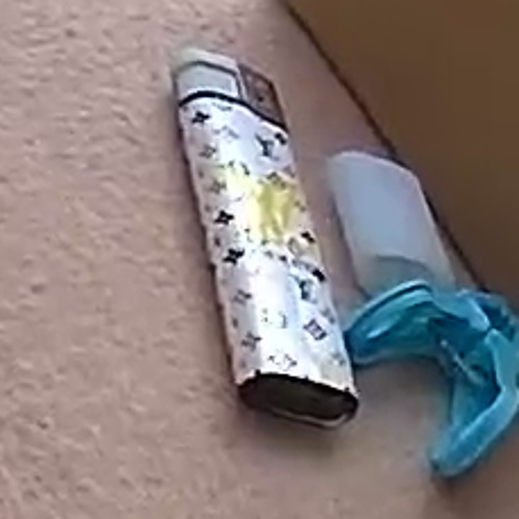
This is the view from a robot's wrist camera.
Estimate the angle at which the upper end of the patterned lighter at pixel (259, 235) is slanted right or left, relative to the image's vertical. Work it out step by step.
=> Ends: upper (210, 45); lower (303, 428)
Result: 14 deg left
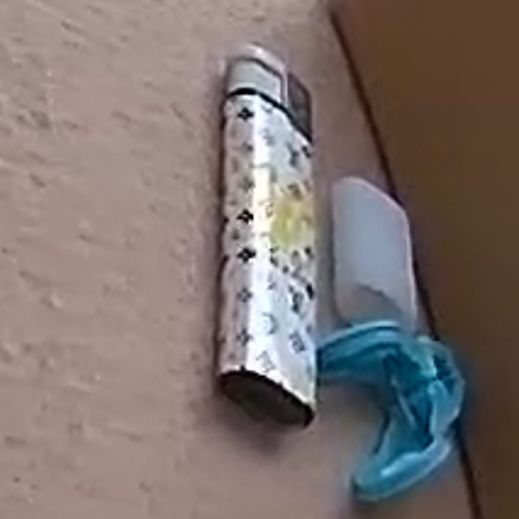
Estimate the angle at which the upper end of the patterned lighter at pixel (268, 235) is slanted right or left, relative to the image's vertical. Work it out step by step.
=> Ends: upper (266, 49); lower (262, 421)
Result: 0 deg
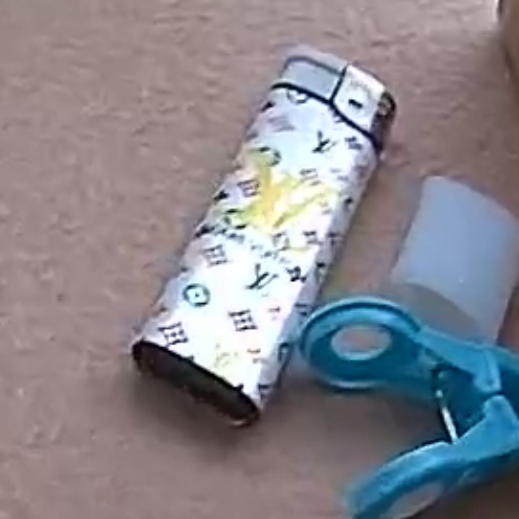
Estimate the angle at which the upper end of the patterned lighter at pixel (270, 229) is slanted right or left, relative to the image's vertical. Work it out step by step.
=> Ends: upper (346, 59); lower (186, 398)
Result: 25 deg right
